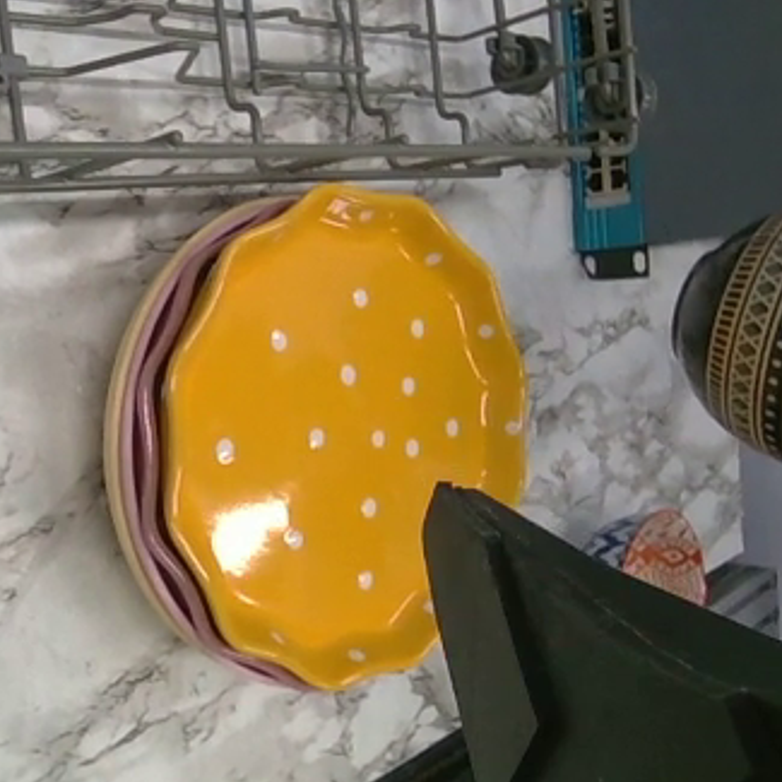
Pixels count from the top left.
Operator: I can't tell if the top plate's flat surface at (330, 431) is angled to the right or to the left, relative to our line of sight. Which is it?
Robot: right
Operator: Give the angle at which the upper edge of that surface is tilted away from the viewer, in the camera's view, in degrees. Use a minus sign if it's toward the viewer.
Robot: -5
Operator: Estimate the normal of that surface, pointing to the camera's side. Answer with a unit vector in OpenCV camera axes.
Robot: (0.73, 0.03, -0.69)
